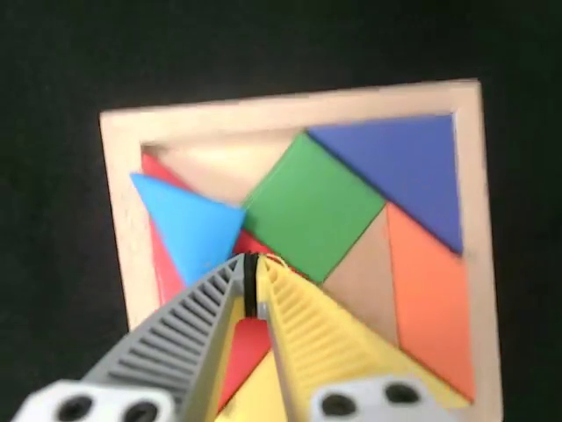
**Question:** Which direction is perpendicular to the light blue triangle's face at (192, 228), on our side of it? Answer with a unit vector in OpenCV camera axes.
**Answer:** (0.05, 0.05, -1.00)

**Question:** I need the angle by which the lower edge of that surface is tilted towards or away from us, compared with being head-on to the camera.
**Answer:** away from us by 5 deg

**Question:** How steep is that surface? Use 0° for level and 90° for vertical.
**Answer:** 3 deg

